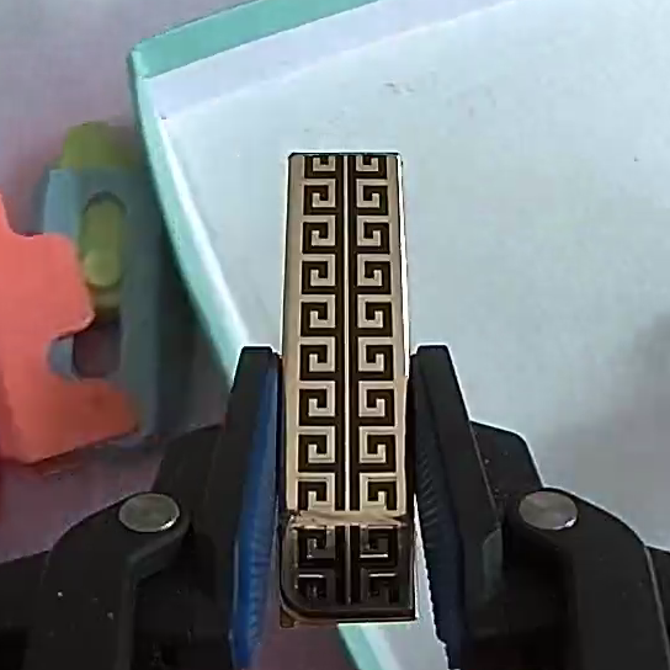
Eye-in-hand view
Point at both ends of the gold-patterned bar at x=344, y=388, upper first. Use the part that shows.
x=341, y=152 and x=347, y=623
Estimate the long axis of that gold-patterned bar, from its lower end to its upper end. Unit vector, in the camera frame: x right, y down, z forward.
(-0.01, -0.94, 0.34)
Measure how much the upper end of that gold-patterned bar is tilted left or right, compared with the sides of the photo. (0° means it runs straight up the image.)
1° left
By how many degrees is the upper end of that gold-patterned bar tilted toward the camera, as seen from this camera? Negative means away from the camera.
-17
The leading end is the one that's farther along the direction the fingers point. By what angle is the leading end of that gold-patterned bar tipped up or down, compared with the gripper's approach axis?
43° up
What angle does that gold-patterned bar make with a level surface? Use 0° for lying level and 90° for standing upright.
1°
